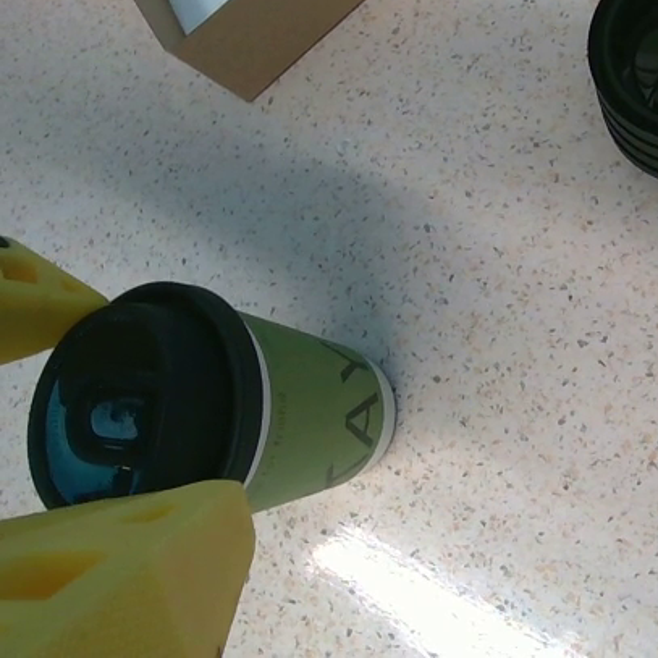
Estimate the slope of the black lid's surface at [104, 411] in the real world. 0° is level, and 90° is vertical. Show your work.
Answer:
Normal (right, down, forward): [-0.59, -0.13, -0.80]
Up: [-0.57, -0.14, -0.81]
Result: 1 degree
